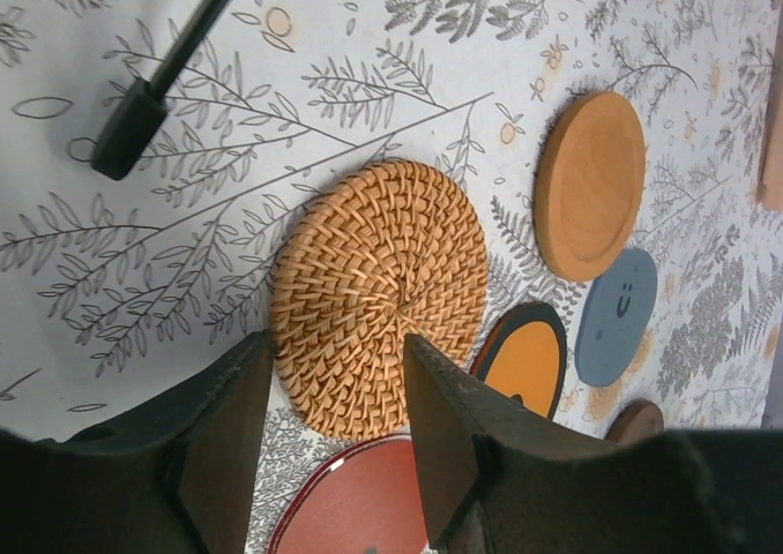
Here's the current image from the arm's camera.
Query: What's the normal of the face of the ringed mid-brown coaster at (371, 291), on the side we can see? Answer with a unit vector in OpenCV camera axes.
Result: x=0.64, y=0.19, z=-0.74
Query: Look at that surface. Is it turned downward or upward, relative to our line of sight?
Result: downward
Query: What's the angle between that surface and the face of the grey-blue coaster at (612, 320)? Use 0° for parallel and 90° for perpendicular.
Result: 2°
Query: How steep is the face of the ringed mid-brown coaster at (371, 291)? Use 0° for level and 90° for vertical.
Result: 2°
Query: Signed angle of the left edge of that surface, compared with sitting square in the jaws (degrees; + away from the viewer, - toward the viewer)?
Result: -34
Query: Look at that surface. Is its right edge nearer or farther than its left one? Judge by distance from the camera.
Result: farther
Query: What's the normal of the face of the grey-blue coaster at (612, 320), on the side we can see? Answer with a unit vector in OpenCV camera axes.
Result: x=0.66, y=0.20, z=-0.72
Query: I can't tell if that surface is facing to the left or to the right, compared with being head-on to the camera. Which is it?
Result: to the right
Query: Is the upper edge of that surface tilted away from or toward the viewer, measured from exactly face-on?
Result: toward the viewer
